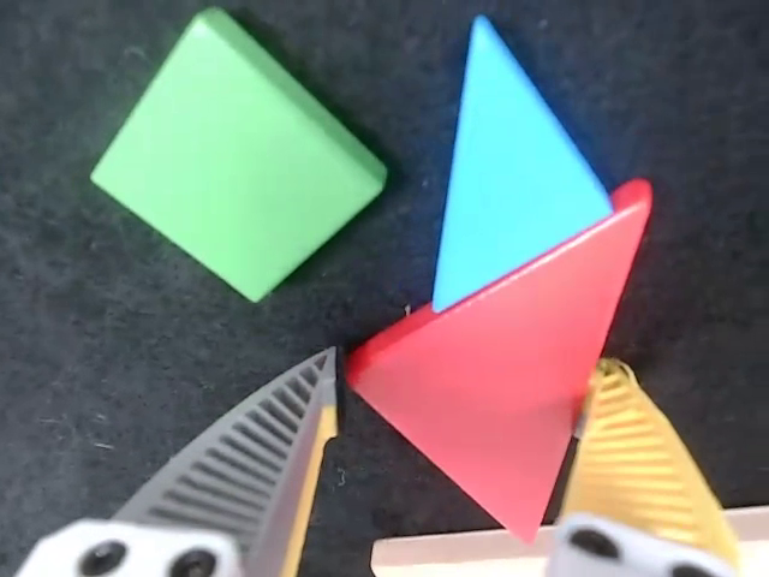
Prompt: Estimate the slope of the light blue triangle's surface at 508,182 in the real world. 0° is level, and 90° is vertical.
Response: 1°

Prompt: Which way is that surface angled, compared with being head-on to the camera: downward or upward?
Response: downward

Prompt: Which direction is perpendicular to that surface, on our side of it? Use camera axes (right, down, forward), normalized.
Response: [-0.15, 0.58, -0.80]

